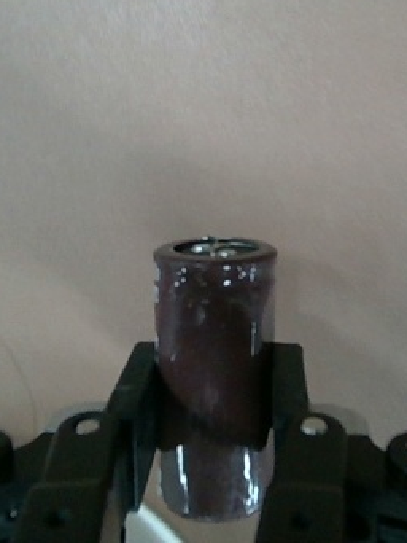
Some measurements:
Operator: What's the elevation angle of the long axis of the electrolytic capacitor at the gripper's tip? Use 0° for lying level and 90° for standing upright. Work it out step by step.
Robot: Ends: upper x=216, y=237; lower x=211, y=520
Axis, lower to upper (right, down, forward): (0.01, -0.98, -0.22)
Up: (-0.13, 0.24, -0.96)
Result: 2°
